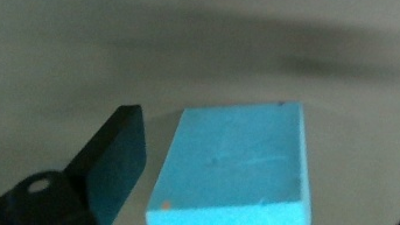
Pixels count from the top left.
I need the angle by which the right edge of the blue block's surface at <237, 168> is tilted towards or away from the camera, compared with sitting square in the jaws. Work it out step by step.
Normal (right, down, forward): x=-0.20, y=-0.74, z=-0.64
Line between the fingertips: x=0.98, y=0.02, z=-0.21
Result: towards the camera by 4 degrees

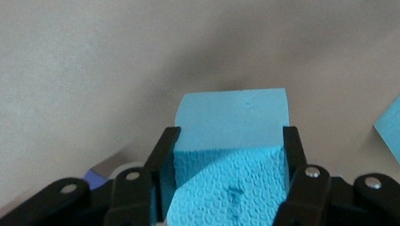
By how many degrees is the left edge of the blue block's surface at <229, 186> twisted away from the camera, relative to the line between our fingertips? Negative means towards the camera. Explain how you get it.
Normal (right, down, forward): x=-0.18, y=0.16, z=-0.97
Line between the fingertips: x=0.99, y=0.01, z=-0.15
Result: 2

